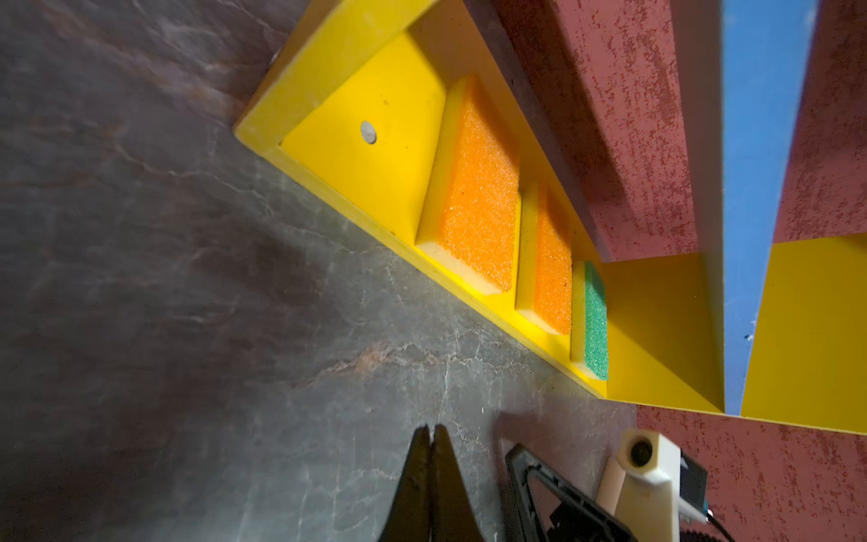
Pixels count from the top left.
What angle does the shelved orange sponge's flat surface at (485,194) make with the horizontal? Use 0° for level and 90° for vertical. 1 degree
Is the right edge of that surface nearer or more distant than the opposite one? More distant
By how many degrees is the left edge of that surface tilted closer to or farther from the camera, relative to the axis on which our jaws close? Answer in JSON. {"direction": "closer", "degrees": 47}
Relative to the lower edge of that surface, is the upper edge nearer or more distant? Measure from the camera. More distant
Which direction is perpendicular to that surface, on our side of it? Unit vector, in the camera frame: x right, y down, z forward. (0.75, -0.11, -0.65)
